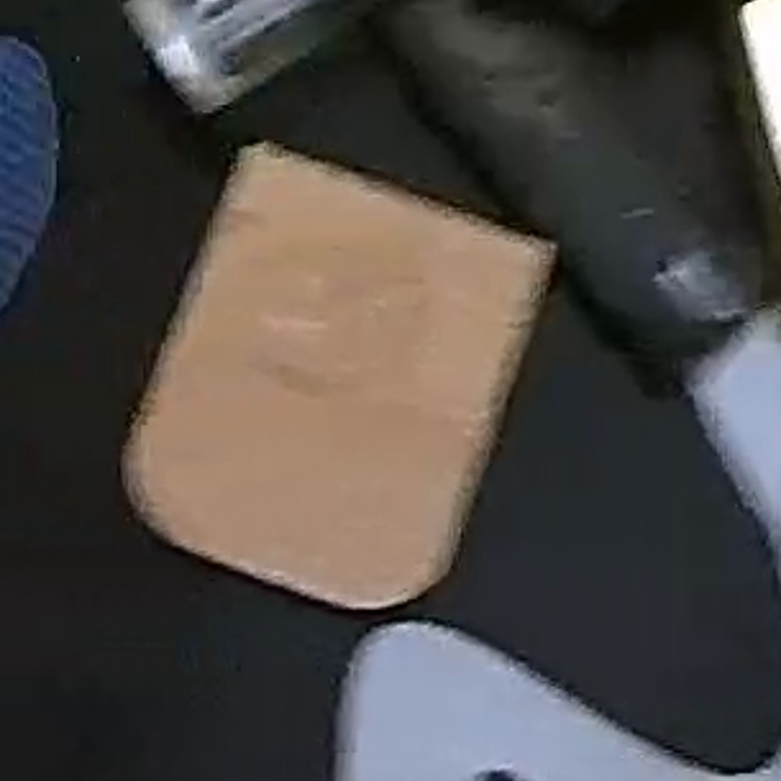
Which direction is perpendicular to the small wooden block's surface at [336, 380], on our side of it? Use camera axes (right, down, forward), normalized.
[-0.02, 0.01, -1.00]
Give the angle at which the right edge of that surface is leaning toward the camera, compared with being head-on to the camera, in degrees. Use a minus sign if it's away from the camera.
3
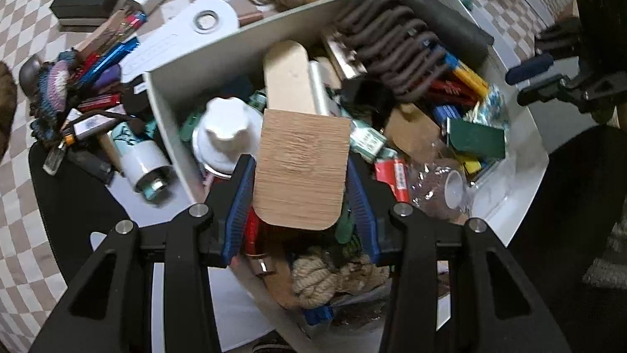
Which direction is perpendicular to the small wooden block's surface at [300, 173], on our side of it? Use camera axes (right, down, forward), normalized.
[0.05, 0.12, -0.99]
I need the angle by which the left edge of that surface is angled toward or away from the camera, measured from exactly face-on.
0 deg
